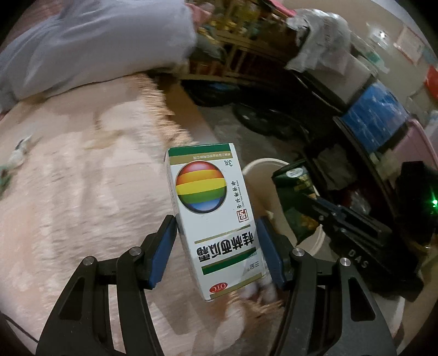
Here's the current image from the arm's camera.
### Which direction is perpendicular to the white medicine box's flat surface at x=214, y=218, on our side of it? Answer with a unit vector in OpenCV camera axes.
x=0.35, y=-0.23, z=-0.91

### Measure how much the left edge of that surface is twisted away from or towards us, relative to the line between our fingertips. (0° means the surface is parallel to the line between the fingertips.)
19 deg towards us

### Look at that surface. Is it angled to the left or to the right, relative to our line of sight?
to the right

